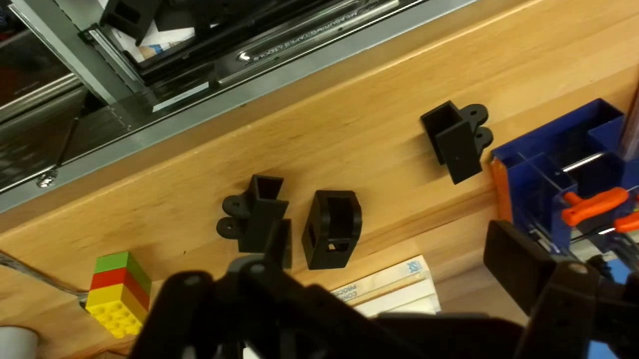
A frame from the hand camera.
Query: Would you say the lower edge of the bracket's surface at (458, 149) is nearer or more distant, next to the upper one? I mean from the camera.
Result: More distant
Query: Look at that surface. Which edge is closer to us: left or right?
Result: The left edge
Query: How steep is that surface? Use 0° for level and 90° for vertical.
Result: 2 degrees
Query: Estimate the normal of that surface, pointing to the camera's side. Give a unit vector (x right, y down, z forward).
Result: (0.23, 0.64, -0.73)
